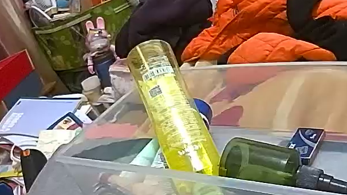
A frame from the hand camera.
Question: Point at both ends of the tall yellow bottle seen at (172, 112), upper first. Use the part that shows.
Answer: (145, 42) and (201, 181)

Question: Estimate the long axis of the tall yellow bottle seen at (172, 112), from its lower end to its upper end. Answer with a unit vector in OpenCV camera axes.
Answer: (-0.28, -0.68, 0.68)

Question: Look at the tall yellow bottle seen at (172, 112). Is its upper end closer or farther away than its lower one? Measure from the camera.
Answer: Farther away

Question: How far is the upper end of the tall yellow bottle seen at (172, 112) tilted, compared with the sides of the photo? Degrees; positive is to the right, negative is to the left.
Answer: -22

